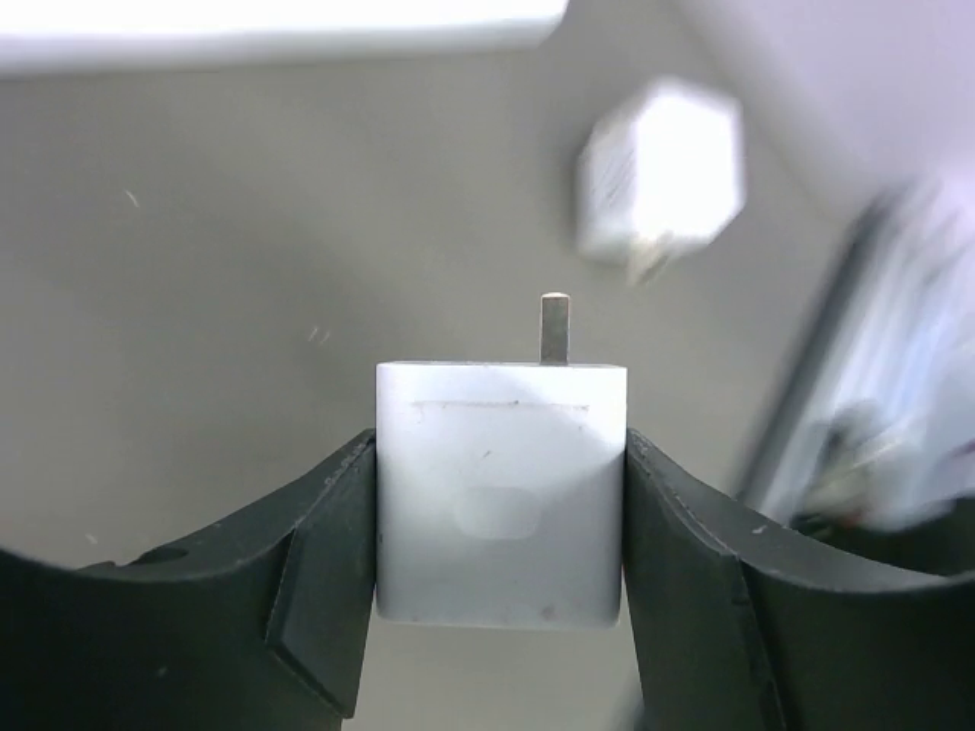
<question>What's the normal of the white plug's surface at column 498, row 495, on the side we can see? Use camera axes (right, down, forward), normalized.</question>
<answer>(-0.03, 0.02, -1.00)</answer>
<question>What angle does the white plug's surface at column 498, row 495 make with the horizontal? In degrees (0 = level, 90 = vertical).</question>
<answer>31°</answer>
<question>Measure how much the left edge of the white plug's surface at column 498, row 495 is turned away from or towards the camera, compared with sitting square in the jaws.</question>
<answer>0°</answer>
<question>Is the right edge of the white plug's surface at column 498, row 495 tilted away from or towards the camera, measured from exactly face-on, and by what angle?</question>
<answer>towards by 1°</answer>
